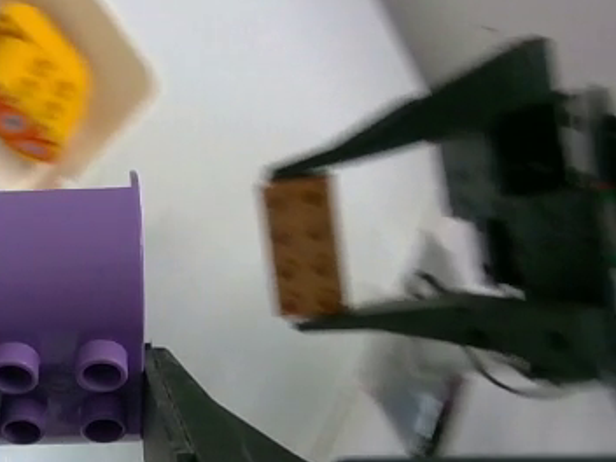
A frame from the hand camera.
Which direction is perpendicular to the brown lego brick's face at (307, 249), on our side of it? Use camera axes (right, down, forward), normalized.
x=-0.10, y=0.16, z=-0.98
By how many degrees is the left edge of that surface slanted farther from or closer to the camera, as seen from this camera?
Farther by 6°.
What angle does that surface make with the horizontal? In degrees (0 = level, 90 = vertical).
65°.
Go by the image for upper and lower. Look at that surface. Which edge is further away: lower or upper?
Lower.
